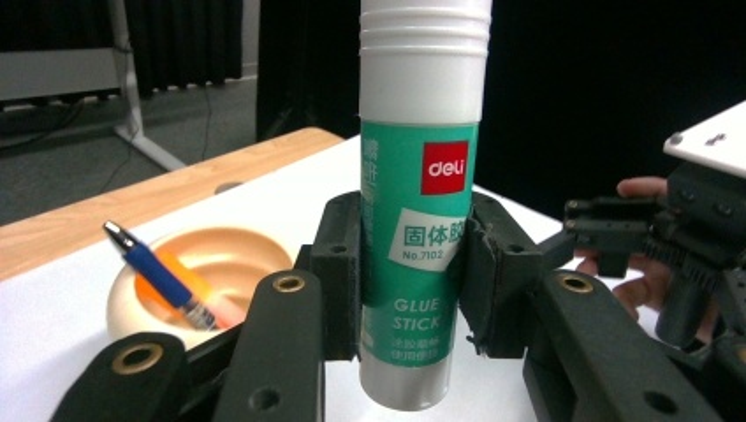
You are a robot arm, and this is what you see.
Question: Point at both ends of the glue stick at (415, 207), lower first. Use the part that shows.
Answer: (402, 409) and (428, 0)

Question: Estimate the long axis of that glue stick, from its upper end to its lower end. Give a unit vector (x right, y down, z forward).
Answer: [-0.03, 0.96, 0.28]

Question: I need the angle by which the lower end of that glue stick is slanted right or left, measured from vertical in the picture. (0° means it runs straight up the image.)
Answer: left by 4°

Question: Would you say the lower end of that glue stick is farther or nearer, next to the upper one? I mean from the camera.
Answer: farther

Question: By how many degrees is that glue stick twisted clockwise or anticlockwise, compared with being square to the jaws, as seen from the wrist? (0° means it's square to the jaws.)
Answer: clockwise by 2°

